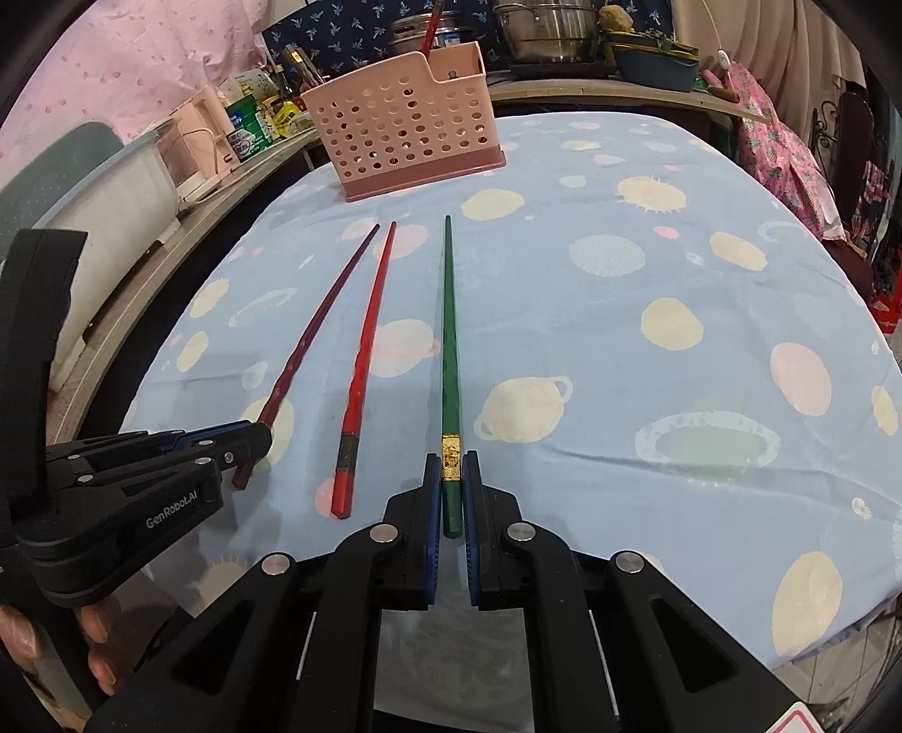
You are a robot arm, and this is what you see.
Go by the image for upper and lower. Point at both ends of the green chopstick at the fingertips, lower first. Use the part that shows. (452, 538) and (448, 215)
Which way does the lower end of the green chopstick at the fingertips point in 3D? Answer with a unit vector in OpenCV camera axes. (0.01, 0.72, -0.69)
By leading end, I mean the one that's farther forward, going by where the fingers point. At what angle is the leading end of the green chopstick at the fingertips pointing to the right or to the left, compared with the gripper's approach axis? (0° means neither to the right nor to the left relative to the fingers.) 1 deg to the left
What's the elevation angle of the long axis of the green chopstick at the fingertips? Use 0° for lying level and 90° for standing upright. 5 deg
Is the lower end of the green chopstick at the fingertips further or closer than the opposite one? Closer
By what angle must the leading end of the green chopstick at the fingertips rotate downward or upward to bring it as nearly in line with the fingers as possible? Turn it 33 deg downward
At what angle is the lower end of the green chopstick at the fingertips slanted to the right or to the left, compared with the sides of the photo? 1 deg to the right
